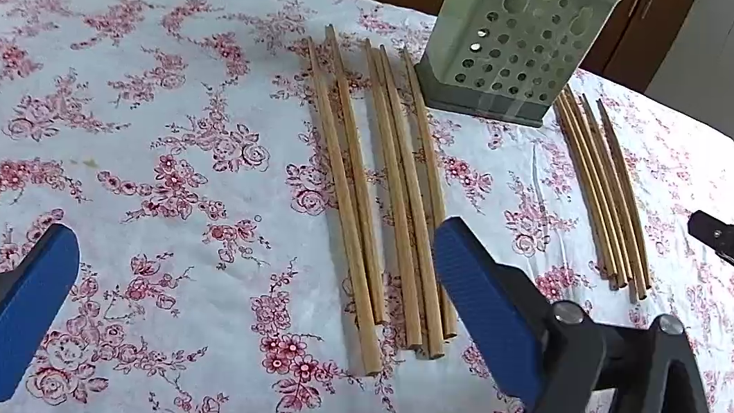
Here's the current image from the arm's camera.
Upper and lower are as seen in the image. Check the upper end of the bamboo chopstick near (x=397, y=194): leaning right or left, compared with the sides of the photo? left
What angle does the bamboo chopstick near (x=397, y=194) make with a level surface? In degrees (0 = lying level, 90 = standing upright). 0 degrees
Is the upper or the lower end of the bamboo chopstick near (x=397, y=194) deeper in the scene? upper
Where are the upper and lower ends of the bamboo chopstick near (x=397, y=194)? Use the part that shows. (x=368, y=40) and (x=413, y=348)
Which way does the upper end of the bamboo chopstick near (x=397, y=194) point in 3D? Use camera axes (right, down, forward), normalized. [-0.08, -0.81, 0.59]
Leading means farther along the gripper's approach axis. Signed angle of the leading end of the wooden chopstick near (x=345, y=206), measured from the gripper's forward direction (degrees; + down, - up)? -26
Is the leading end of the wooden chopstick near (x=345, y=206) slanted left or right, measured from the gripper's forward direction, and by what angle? left by 2 degrees
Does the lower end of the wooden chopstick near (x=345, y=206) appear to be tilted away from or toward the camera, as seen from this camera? toward
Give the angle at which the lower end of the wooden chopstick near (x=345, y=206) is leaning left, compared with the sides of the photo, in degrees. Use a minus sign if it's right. -11
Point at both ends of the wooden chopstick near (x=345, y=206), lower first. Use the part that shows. (x=374, y=374) and (x=308, y=37)
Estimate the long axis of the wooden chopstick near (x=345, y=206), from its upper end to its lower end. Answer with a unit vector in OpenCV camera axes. [0.20, 0.82, -0.54]
